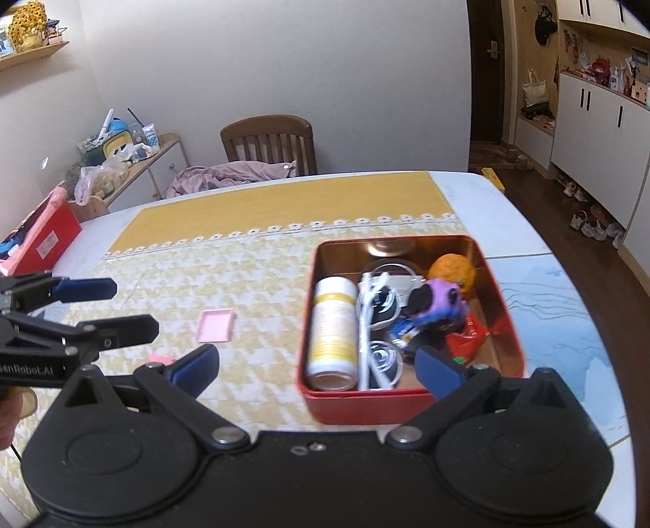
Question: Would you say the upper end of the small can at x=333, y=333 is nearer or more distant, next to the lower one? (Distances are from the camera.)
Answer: more distant

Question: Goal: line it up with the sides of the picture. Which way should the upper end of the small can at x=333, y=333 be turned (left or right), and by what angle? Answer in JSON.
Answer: {"turn": "left", "degrees": 4}

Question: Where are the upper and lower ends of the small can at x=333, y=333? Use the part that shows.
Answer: x=336, y=276 and x=329, y=390

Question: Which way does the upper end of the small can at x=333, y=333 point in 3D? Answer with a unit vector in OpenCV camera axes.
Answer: (0.06, -0.68, 0.73)

